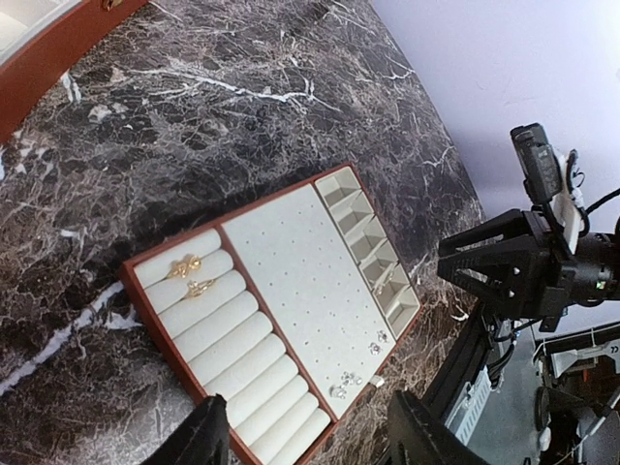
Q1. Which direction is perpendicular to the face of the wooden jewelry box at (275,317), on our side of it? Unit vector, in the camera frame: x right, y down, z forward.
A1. [0.64, -0.30, -0.71]

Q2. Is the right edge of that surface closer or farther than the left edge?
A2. farther

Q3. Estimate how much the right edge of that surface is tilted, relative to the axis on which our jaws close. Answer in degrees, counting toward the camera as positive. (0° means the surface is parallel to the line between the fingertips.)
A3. -40

